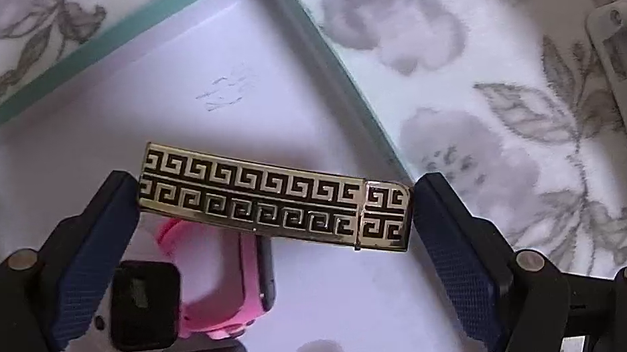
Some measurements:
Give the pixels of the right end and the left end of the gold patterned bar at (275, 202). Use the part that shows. (411, 221) and (140, 173)
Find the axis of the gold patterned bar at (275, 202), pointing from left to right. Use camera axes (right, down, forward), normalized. (0.98, 0.17, 0.08)
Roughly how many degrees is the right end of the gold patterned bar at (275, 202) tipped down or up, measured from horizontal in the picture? Down by 10 degrees.
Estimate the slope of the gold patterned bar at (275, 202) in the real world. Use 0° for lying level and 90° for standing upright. 8 degrees.
